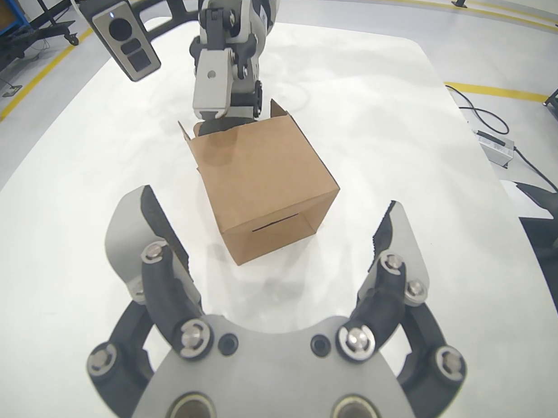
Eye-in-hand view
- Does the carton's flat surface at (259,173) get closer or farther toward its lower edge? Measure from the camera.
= Closer.
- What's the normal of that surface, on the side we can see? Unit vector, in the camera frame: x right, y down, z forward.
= (0.05, -0.45, -0.89)
